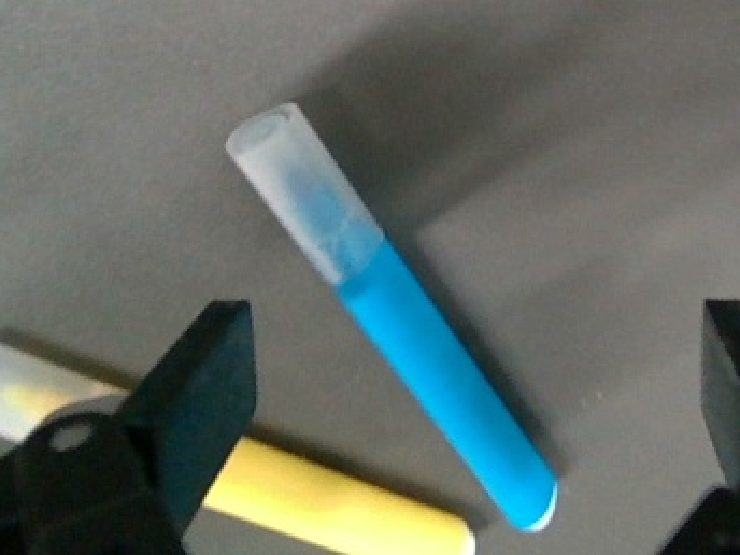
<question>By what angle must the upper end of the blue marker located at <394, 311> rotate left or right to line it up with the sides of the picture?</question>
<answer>Turn it right by 37°</answer>
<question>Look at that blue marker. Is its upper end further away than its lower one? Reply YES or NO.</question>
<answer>NO</answer>
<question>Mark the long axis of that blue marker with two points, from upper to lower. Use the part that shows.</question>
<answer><252, 118> and <550, 521></answer>
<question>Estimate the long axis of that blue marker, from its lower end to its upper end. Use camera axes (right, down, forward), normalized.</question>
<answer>(-0.51, -0.67, -0.53)</answer>
